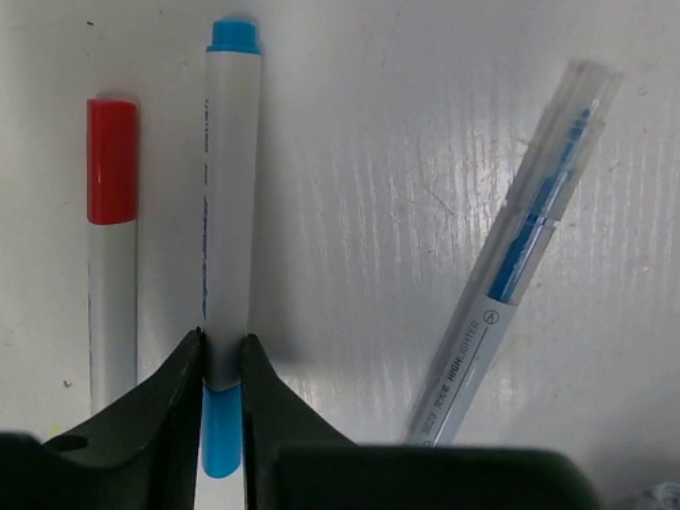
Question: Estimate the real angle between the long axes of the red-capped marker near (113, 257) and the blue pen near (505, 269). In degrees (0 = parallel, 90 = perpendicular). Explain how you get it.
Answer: Ends: lower (114, 411); upper (112, 99)
Axis, upper to lower (right, down, forward): (-0.18, 0.91, 0.38)
Other ends: upper (598, 64); lower (423, 448)
Other axis, lower to upper: (0.30, -0.92, -0.26)
Result: 10°

